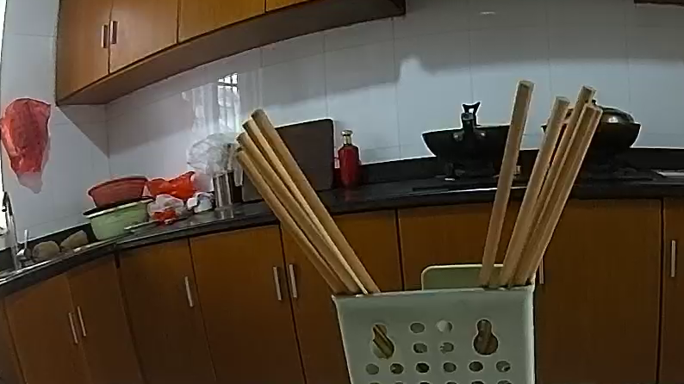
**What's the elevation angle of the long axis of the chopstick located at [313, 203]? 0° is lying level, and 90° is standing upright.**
62°

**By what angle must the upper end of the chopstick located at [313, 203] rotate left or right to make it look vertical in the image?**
turn it 34° right

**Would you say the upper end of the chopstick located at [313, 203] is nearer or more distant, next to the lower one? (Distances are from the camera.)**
nearer

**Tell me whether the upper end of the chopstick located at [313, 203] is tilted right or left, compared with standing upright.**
left

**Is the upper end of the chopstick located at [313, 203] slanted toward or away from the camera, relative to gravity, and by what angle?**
8° toward the camera

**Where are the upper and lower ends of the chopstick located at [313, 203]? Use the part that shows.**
[254, 111] and [375, 294]

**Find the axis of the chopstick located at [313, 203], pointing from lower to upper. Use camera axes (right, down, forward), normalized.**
x=-0.54, y=-0.82, z=-0.18

